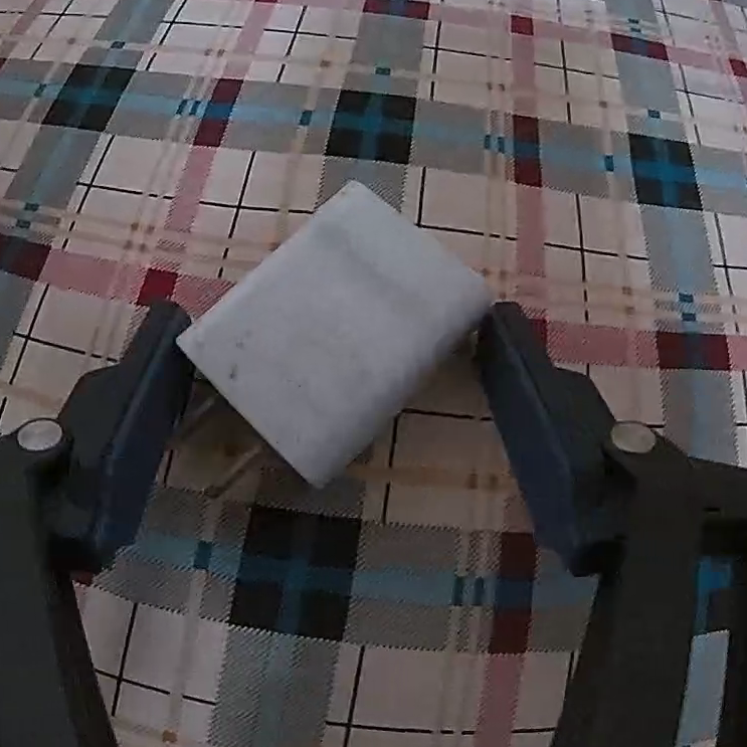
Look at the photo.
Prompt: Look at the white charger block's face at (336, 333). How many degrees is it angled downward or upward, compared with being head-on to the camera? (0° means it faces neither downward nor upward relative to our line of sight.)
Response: 16 degrees up

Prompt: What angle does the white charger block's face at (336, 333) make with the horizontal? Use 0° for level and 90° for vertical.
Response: 6 degrees

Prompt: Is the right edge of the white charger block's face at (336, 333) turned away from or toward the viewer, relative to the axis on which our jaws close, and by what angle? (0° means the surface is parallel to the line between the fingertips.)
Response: 1 degree toward

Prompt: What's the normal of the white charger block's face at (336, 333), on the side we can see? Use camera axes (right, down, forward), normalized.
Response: (0.04, -0.21, -0.98)

